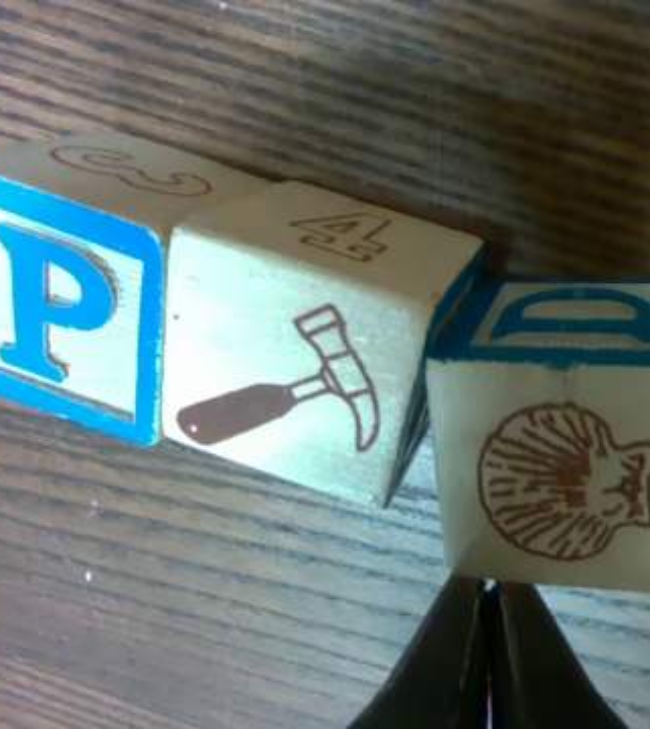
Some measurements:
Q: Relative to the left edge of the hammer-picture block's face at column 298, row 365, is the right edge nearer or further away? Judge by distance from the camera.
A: Nearer.
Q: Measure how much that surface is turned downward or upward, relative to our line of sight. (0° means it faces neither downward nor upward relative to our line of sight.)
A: Downward by 25°.
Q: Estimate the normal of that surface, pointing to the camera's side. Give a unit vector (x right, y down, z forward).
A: (-0.39, 0.39, -0.84)
